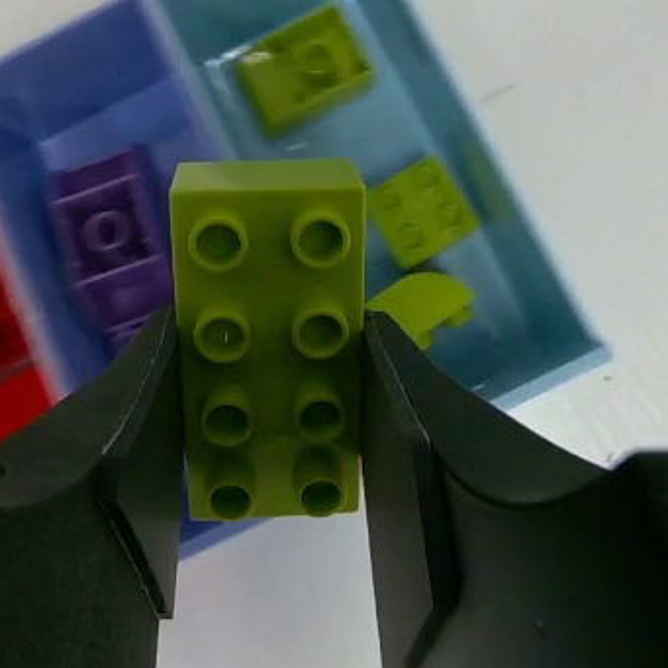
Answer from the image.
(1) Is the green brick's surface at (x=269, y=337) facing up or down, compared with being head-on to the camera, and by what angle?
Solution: 25 degrees down
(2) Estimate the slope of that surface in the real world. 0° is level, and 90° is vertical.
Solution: 28 degrees
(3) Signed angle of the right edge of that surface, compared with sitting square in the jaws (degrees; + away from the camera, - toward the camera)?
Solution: 3
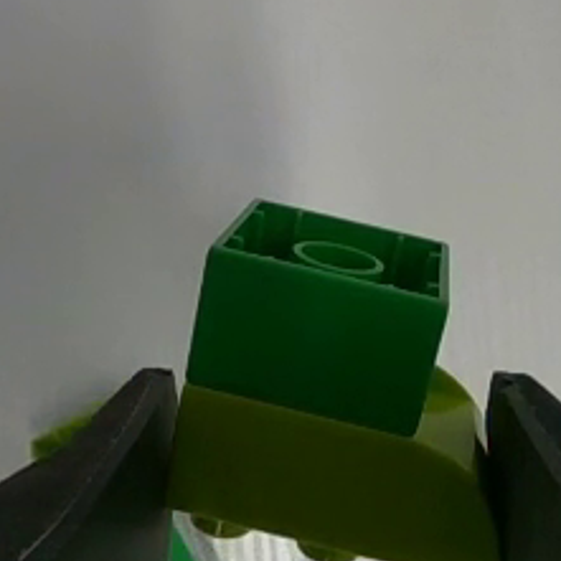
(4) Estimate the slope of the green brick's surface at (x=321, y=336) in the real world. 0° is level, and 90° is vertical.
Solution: 24 degrees
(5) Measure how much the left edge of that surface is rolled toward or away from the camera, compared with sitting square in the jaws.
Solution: 6 degrees away
